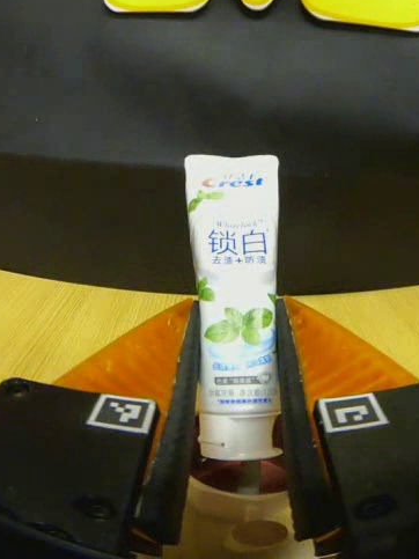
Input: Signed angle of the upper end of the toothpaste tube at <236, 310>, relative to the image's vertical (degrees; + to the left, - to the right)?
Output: 2
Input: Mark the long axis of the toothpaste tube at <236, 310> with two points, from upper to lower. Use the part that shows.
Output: <231, 154> and <244, 460>
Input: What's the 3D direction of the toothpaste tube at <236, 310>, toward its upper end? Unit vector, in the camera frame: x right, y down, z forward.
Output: [-0.01, -1.00, 0.08]
